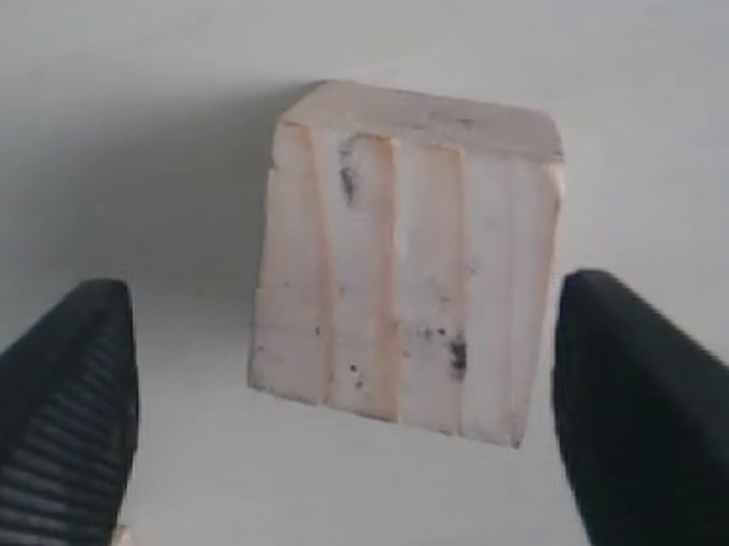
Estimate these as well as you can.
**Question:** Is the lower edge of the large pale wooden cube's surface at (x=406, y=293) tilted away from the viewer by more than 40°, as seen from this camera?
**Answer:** no

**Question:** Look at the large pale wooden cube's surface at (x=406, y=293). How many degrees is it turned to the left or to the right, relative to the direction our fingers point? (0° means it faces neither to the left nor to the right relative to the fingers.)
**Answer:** left by 12°

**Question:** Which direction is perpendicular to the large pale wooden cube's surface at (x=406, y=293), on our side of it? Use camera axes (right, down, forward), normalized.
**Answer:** (-0.16, 0.31, -0.94)

